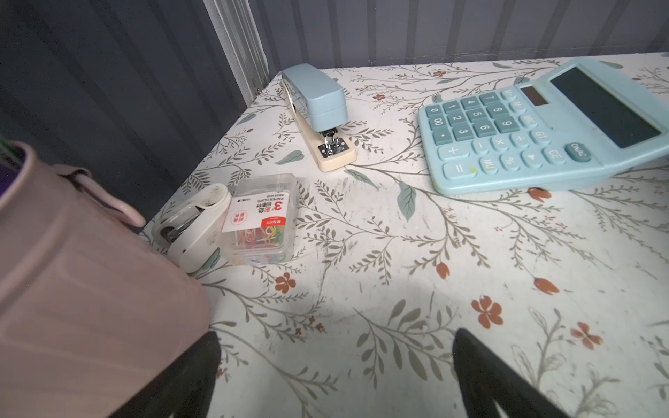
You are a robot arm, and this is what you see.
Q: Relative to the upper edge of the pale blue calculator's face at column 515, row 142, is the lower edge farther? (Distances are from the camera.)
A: no
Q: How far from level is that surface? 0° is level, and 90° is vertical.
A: 7°
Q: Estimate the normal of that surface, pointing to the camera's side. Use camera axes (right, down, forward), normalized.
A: (-0.27, -0.62, -0.73)
